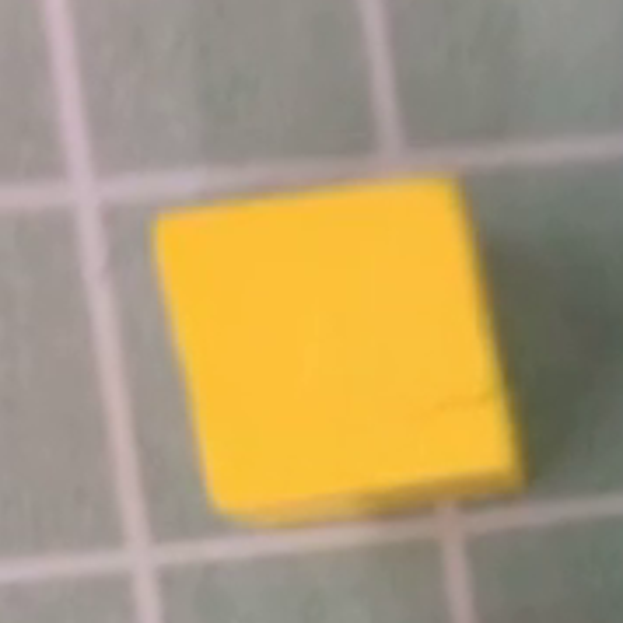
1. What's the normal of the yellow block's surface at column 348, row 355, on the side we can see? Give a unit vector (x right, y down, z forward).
(-0.15, -0.08, -0.99)
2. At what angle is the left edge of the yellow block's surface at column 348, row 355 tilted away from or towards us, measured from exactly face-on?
away by 7°
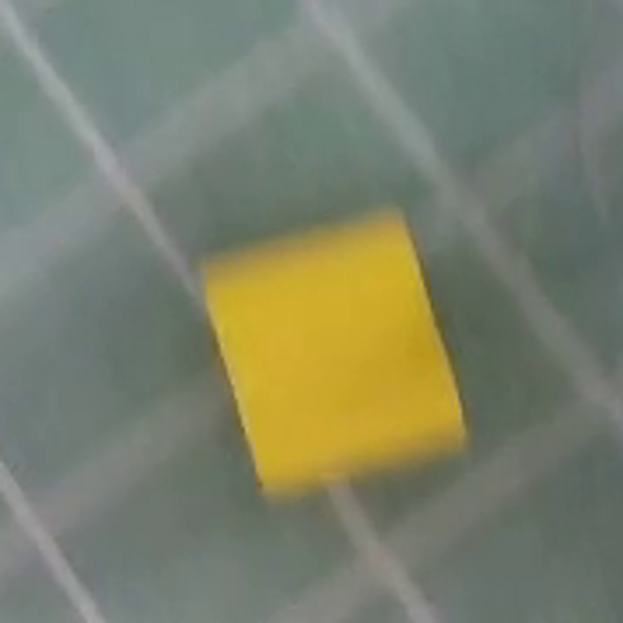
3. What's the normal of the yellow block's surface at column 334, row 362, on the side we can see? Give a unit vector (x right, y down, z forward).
(-0.02, -0.07, -1.00)
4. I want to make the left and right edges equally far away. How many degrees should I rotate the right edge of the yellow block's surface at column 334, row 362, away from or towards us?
turn it away from us by 1°
